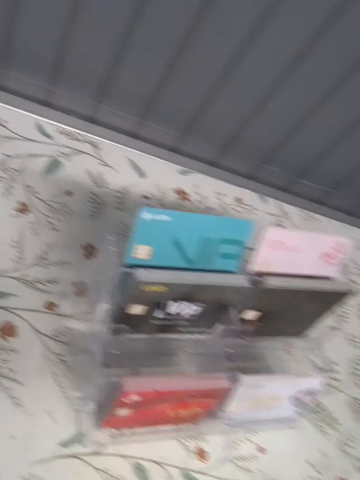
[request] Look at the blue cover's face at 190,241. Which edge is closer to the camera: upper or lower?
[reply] upper
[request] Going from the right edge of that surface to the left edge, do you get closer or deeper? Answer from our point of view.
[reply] closer
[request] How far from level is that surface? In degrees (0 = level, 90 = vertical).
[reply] 53 deg
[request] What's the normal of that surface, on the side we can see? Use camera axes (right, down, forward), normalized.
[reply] [0.52, 0.33, -0.78]
